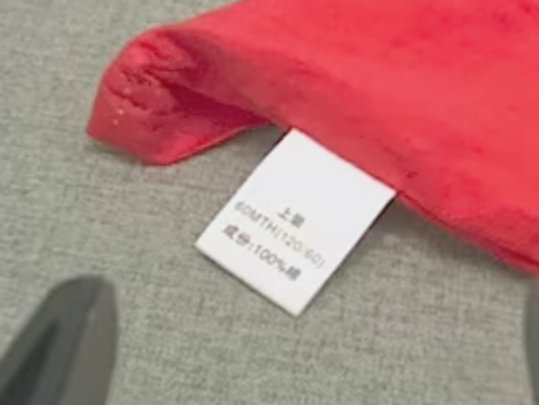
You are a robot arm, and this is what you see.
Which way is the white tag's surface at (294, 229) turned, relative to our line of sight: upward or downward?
Up.

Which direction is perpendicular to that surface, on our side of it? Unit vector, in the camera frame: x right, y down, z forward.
(-0.10, -0.50, -0.86)

